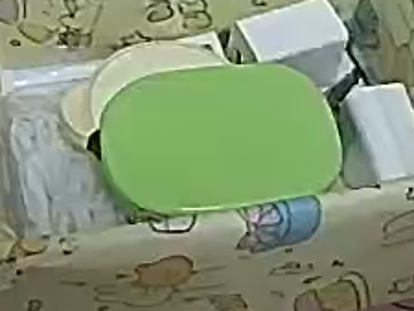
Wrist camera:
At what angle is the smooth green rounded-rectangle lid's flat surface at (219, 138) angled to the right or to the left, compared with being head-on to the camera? right by 4°
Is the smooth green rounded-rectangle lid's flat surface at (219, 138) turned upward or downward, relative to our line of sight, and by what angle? up by 38°
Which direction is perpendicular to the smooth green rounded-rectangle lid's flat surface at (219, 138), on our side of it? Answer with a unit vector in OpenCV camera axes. (0.04, -0.60, -0.80)
